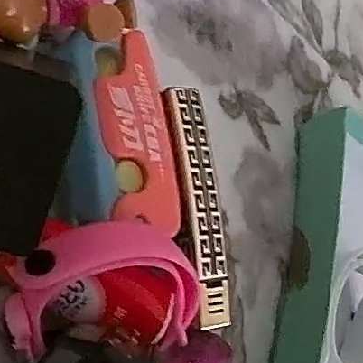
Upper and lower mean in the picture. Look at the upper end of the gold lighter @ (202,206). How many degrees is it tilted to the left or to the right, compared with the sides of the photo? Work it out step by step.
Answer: Ends: upper (176,85); lower (217,330)
Result: to the left by 10 degrees
